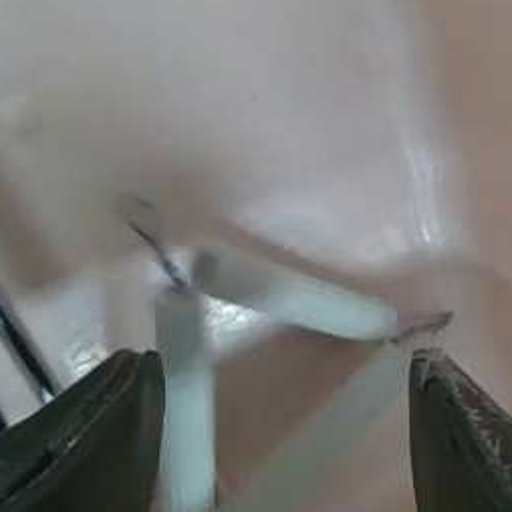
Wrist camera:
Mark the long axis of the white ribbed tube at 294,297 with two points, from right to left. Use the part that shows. 396,332 and 192,263
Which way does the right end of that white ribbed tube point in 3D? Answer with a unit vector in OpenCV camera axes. x=0.89, y=0.32, z=0.32
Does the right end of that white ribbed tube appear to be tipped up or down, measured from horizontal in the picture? down
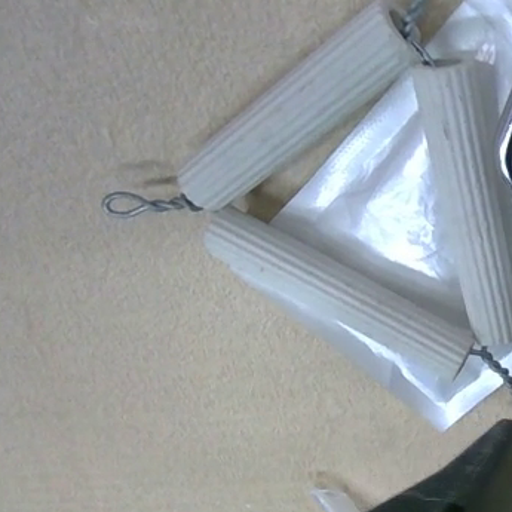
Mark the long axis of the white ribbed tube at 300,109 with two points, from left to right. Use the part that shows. 190,199 and 406,23
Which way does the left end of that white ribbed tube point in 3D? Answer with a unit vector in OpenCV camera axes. x=-0.59, y=0.49, z=0.64
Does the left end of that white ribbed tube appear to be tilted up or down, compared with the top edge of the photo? down
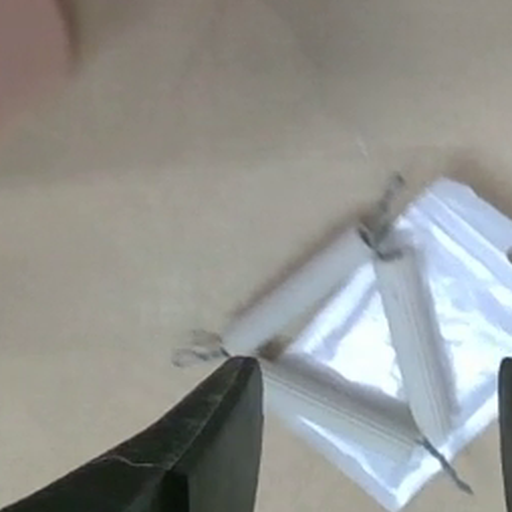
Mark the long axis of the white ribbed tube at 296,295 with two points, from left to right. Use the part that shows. 225,350 and 367,240
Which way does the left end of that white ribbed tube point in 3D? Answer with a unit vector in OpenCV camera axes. x=-0.69, y=0.57, z=0.44
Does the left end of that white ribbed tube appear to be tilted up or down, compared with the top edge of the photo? down
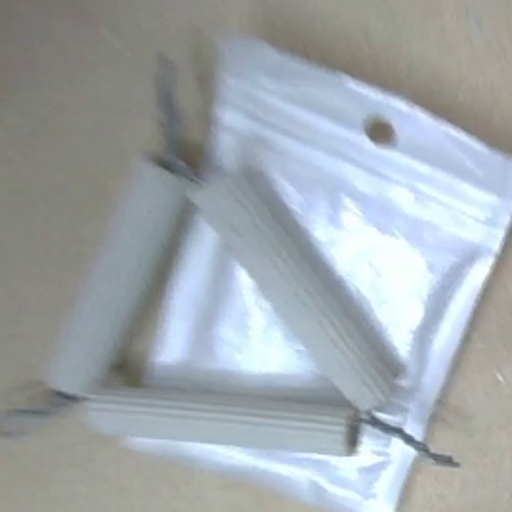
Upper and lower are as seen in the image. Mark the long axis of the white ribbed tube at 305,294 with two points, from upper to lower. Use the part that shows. 212,179 and 389,399
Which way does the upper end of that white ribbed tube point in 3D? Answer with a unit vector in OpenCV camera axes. x=-0.58, y=-0.81, z=0.03
